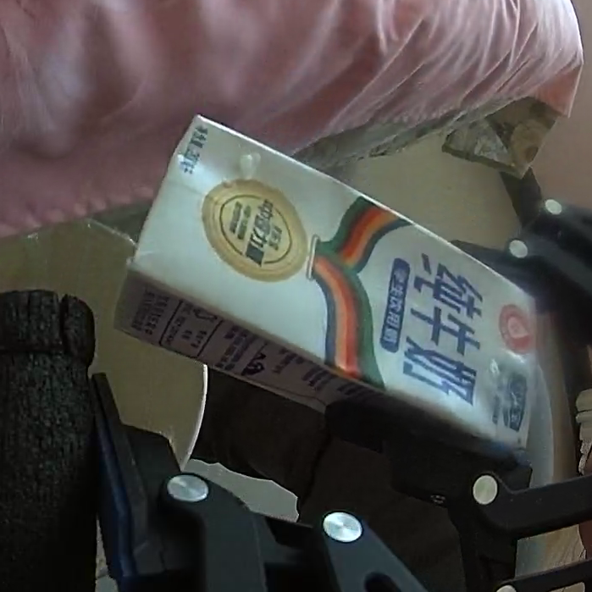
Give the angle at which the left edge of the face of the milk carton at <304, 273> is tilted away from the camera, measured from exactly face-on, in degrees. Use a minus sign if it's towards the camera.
-29
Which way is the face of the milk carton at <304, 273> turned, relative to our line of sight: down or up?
Up.
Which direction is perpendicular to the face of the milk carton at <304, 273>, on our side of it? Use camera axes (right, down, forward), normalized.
x=0.44, y=-0.34, z=-0.83
